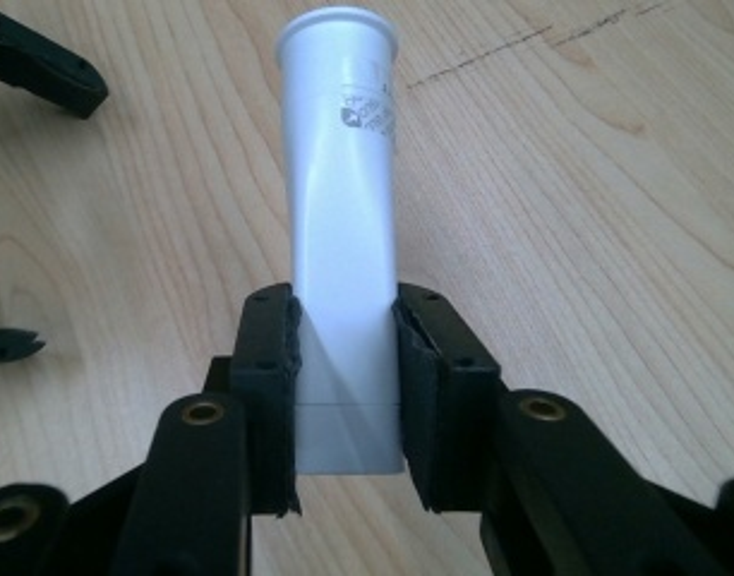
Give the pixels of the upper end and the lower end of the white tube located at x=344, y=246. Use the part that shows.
x=331, y=7 and x=355, y=472

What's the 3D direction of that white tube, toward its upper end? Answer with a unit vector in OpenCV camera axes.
(-0.06, -0.98, 0.19)

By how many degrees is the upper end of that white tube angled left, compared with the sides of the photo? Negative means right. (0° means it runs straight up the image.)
3

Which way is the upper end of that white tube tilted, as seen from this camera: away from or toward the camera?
Away from the camera.

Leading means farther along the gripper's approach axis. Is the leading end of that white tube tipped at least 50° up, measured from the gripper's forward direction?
Yep.

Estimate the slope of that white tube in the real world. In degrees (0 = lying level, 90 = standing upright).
6°.

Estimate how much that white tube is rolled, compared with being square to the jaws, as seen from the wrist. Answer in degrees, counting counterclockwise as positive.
2

